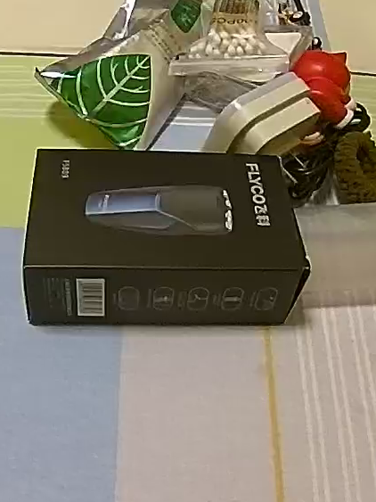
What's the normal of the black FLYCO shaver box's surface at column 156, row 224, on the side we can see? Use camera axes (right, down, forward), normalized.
[0.12, -0.59, -0.80]
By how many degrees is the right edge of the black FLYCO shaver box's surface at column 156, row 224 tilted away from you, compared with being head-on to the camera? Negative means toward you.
6
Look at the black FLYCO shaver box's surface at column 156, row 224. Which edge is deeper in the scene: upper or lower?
Upper
